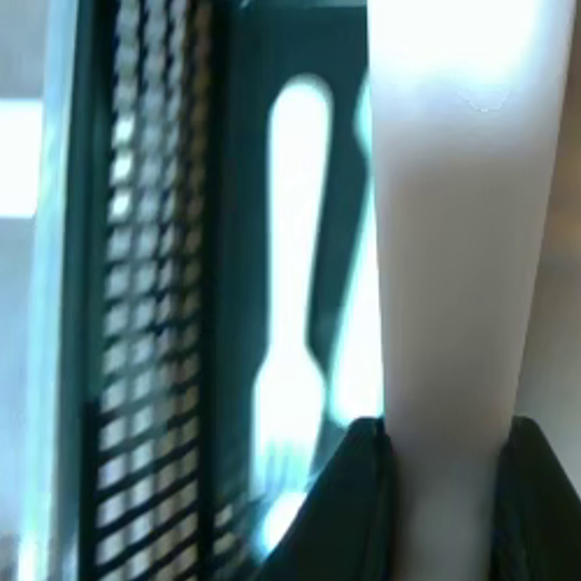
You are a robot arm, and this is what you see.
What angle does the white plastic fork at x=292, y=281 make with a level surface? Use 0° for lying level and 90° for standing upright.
1 degree
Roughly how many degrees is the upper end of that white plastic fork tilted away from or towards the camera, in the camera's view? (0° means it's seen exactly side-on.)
Towards the camera by 7 degrees
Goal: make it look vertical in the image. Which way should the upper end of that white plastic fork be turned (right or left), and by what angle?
Turn it left by 3 degrees
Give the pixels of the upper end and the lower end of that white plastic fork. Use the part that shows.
x=302, y=76 and x=283, y=498
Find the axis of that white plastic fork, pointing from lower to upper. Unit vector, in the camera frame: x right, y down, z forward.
x=0.03, y=-0.99, z=-0.12
